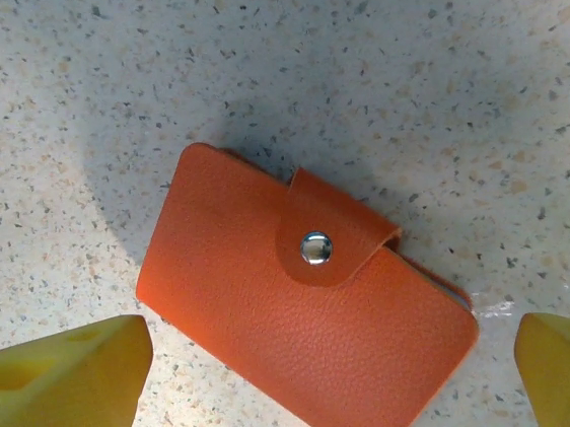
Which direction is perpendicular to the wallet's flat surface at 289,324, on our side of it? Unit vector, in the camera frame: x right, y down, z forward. [-0.40, 0.30, -0.87]
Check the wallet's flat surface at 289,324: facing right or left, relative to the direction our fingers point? left
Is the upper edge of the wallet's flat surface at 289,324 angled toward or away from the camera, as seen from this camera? toward the camera
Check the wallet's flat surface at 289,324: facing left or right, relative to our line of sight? left
